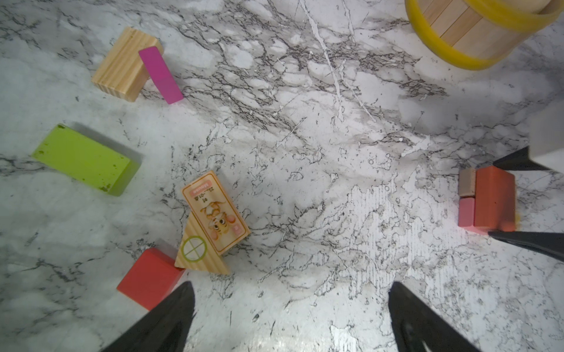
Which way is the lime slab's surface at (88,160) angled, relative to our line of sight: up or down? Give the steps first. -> Normal (right, down, forward): x=0.13, y=-0.23, z=-0.96
Result: up
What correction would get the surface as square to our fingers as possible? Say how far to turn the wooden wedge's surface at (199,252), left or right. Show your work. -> Normal (right, down, forward): x=0.14, y=-0.24, z=-0.96
Fingers: x=0.02, y=-0.43, z=0.90
Result: turn it left by 12 degrees
